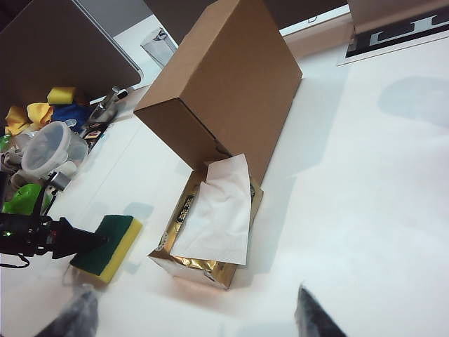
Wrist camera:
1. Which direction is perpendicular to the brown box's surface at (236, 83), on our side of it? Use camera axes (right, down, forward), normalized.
(0.73, -0.06, -0.68)
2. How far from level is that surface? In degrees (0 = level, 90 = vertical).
88°
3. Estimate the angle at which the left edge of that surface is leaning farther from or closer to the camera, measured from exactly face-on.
Closer by 51°
